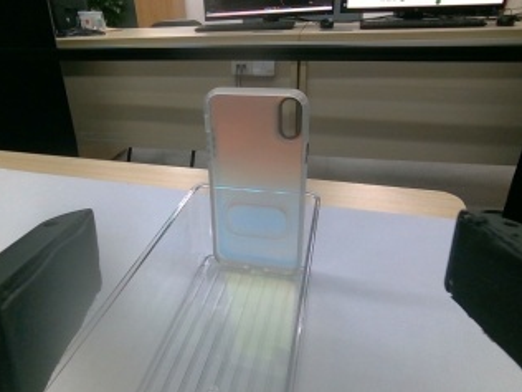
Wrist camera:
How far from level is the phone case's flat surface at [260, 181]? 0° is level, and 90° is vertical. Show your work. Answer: Normal (right, down, forward): x=-0.17, y=0.47, z=-0.87
Up: x=-0.01, y=-0.86, z=-0.50
Result: 88°
